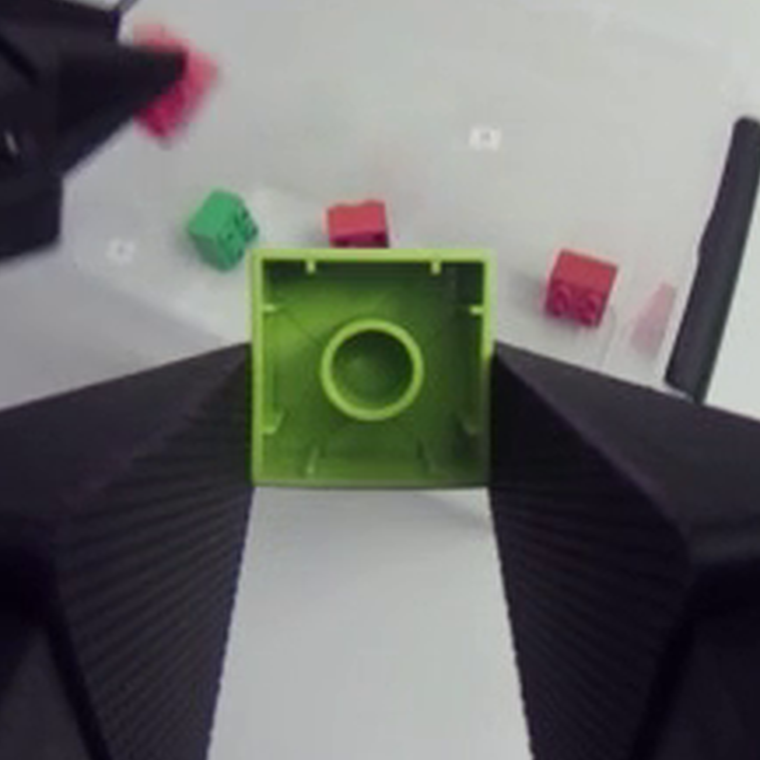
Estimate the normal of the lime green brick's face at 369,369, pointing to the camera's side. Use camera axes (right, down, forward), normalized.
(0.01, 0.15, -0.99)
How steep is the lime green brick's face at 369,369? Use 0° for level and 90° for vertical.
31°
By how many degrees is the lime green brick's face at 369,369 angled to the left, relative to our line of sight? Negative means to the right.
0
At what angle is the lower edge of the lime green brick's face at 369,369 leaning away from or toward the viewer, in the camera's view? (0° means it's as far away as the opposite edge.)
away by 8°
